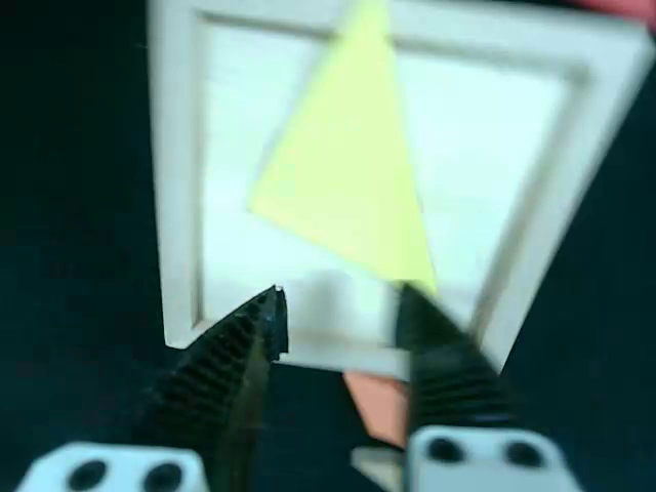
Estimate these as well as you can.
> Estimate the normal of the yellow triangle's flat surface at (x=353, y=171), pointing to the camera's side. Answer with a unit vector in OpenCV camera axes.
x=0.00, y=0.49, z=-0.87
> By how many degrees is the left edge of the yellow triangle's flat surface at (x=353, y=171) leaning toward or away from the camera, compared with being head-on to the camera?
3 deg toward
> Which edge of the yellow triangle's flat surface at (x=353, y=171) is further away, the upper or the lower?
lower
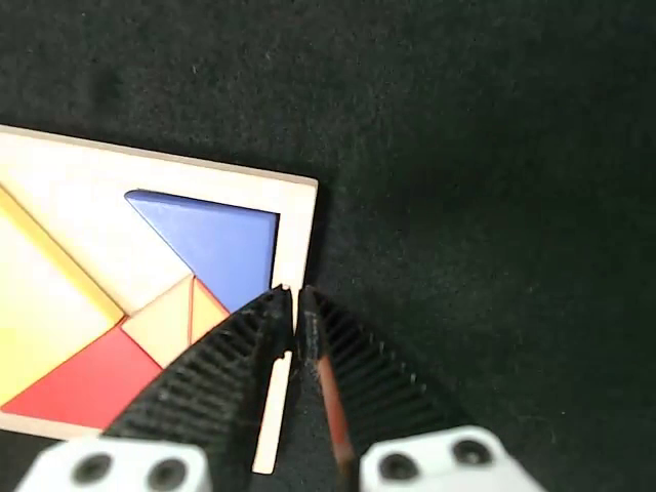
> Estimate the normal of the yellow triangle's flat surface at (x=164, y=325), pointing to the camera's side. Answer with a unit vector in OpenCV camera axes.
x=-0.03, y=0.35, z=-0.94
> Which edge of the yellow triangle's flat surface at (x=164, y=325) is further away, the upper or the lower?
lower
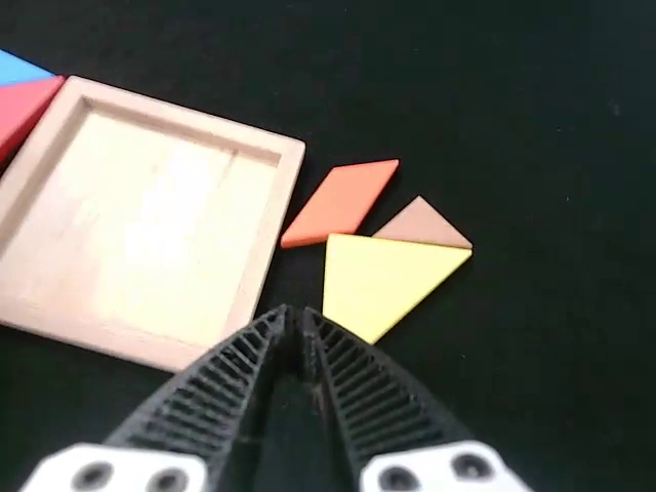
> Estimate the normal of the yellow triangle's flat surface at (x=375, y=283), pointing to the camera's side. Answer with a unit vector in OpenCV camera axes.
x=0.10, y=-0.37, z=-0.92
